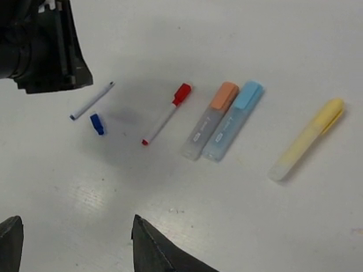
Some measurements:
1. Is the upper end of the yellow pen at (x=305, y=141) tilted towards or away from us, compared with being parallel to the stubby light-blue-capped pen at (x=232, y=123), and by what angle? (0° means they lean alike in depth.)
5° towards.
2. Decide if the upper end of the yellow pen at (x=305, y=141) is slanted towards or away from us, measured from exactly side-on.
Away.
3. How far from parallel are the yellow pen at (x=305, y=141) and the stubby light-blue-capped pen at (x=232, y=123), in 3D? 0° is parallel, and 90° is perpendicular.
9°.
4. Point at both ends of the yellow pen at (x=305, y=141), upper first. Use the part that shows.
(x=341, y=99) and (x=272, y=179)
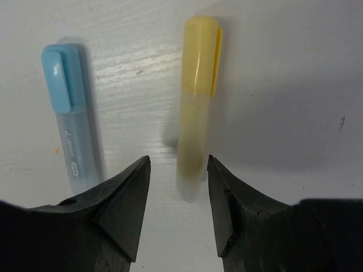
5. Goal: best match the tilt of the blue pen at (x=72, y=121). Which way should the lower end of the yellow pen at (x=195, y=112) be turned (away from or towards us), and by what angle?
Turn it 1° away from us.
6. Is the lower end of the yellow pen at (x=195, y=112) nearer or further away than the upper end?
Further away.
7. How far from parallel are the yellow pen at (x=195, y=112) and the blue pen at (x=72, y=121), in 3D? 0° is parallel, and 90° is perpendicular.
2°.
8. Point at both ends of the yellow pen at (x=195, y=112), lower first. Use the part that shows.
(x=187, y=201) and (x=203, y=15)
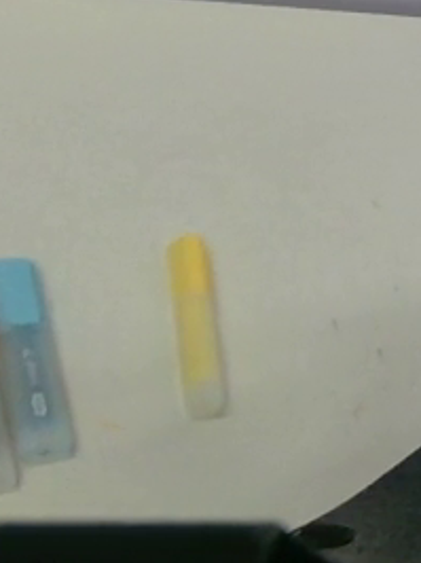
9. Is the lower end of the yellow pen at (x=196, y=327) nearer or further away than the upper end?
Nearer.
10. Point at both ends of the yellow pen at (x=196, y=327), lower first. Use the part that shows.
(x=207, y=418) and (x=185, y=235)
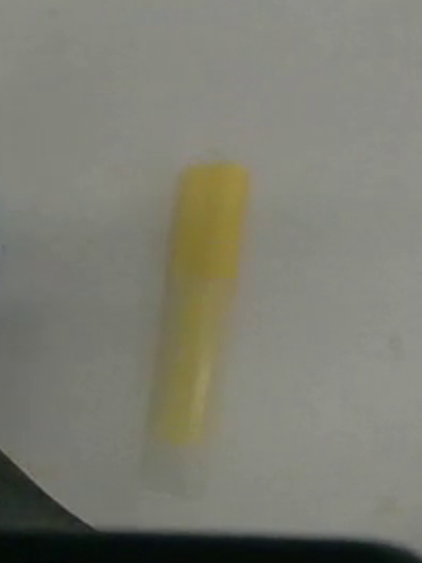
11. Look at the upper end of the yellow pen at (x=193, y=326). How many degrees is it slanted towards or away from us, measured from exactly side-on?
5° towards.
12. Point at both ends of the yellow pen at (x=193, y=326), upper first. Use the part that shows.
(x=215, y=161) and (x=170, y=491)
